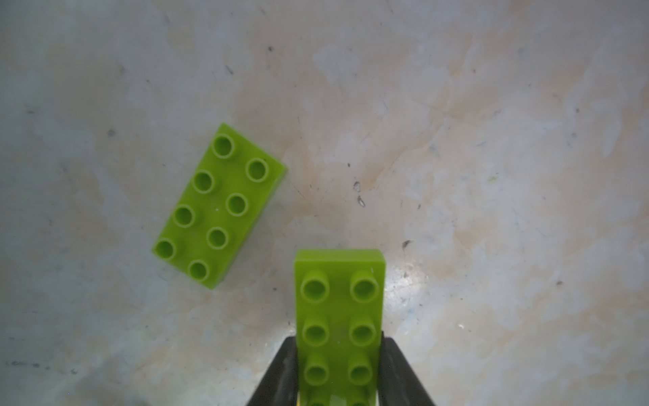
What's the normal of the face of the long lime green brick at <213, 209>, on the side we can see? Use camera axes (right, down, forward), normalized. (0.04, 0.08, -1.00)
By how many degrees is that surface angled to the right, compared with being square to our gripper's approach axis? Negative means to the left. 4
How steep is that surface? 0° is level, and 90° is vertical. 2°
